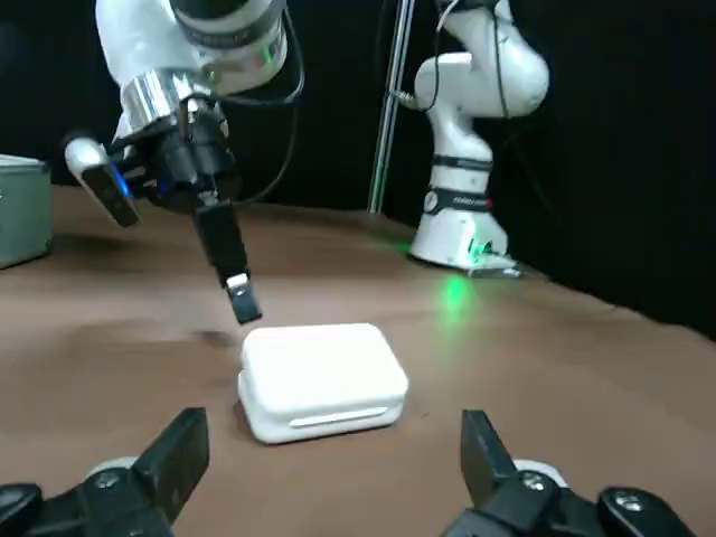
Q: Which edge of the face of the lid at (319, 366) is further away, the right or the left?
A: right
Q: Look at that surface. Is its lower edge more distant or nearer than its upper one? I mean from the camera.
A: nearer
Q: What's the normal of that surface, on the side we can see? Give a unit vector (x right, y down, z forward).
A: (0.23, -0.81, -0.54)
